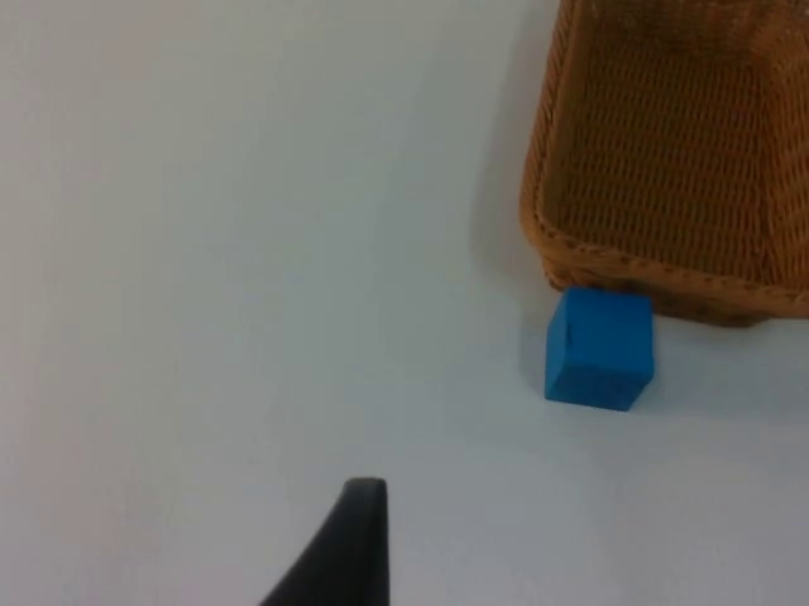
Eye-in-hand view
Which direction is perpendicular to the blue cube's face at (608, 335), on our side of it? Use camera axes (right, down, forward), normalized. x=0.05, y=-0.52, z=-0.85
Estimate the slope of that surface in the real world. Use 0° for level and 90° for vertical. 1°
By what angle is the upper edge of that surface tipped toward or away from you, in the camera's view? away by 31°
